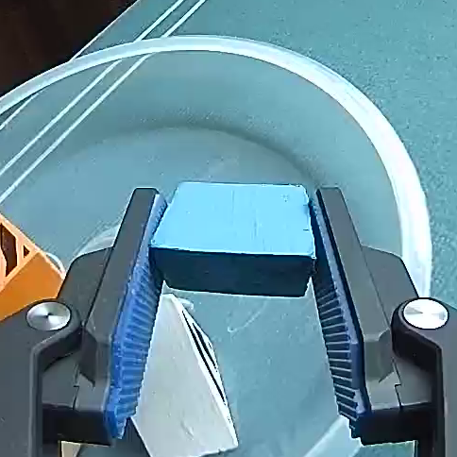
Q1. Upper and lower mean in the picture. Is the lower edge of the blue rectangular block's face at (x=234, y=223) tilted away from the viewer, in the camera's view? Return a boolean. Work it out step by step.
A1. Normal (right, down, forward): (0.01, -0.87, -0.50)
Result: false

